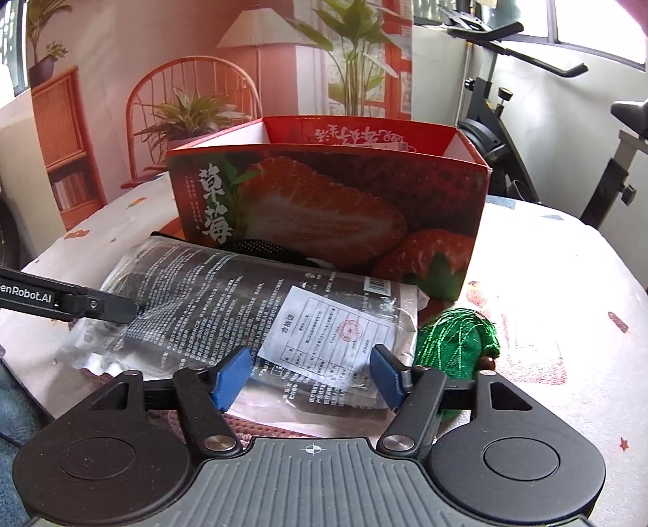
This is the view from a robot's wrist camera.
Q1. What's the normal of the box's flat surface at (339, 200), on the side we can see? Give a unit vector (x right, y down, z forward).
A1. x=-0.32, y=0.53, z=-0.78

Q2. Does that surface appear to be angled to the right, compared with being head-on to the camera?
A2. no

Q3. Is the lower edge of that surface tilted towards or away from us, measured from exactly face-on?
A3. away from us

